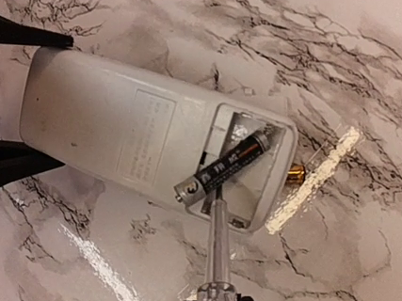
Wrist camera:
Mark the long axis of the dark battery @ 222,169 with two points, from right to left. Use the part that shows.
267,136 and 178,201
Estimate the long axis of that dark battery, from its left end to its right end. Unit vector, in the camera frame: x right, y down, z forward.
(0.81, -0.58, 0.02)
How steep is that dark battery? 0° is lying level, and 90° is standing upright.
1°.
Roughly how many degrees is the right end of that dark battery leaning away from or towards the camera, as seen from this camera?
3° away.
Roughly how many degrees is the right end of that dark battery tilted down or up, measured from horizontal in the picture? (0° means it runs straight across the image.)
36° up.
